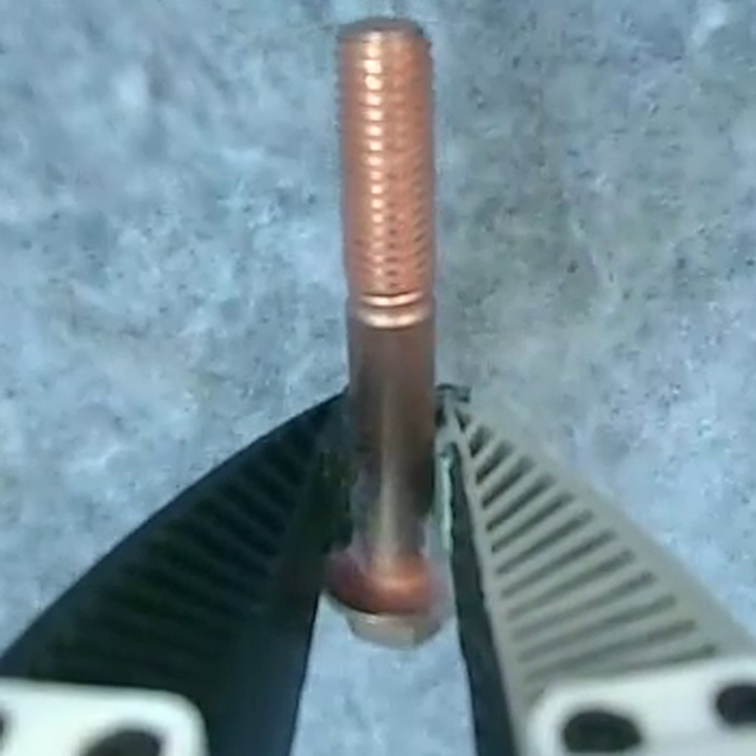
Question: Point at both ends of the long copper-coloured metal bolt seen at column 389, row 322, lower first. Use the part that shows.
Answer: column 392, row 643 and column 385, row 18

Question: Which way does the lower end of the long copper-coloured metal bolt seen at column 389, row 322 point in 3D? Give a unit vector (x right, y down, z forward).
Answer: [0.02, 0.86, 0.51]

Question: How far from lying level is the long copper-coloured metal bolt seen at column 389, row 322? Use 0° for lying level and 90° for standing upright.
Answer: 4°.

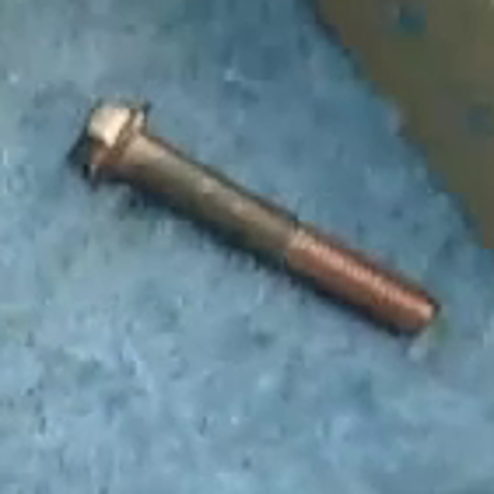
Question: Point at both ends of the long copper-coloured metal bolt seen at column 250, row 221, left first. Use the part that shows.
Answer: column 82, row 127 and column 431, row 323

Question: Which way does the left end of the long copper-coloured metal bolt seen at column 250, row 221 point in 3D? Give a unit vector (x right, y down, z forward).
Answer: [-0.84, -0.54, -0.05]

